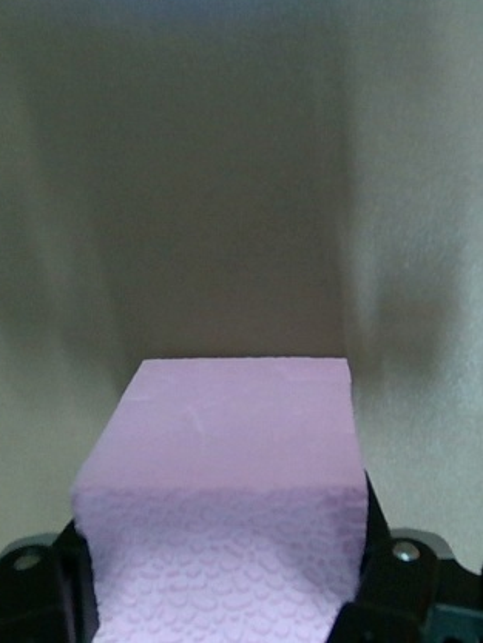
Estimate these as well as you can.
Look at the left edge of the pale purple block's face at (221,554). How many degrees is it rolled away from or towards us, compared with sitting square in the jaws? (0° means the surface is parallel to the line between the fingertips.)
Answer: Away by 3 deg
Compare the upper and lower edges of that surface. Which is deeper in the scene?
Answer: Lower
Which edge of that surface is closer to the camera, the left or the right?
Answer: Right
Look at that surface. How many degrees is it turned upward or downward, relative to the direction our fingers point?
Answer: Down by 3 deg
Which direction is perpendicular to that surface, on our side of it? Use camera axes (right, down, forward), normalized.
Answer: x=-0.10, y=0.24, z=-0.96
